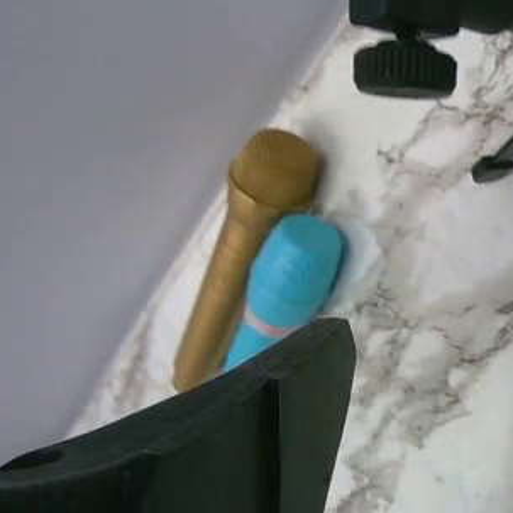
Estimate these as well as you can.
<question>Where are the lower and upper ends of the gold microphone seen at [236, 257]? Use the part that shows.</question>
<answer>[182, 391] and [288, 132]</answer>
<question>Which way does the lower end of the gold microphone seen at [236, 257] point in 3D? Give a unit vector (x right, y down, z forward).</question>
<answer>x=-0.27, y=0.66, z=0.70</answer>
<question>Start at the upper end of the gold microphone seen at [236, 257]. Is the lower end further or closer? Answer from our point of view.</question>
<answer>Further.</answer>
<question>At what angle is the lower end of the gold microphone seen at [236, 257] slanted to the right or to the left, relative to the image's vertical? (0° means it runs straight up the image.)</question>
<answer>22° to the left.</answer>
